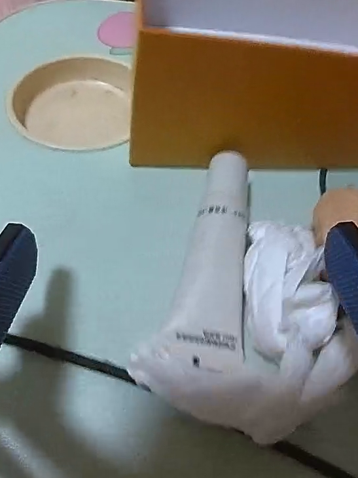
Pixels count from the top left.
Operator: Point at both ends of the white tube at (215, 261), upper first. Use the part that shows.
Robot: (229, 151) and (198, 369)
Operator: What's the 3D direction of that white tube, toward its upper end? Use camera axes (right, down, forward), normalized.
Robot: x=0.17, y=-0.75, z=0.64
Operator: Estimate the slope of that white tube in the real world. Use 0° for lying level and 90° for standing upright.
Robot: 6 degrees
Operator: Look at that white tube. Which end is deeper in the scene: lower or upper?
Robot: the upper end
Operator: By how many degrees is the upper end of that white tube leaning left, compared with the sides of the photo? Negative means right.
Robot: -8
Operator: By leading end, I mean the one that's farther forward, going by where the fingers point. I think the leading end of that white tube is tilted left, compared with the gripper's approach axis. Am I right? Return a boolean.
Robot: false
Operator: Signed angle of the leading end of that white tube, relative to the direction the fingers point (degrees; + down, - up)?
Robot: -17
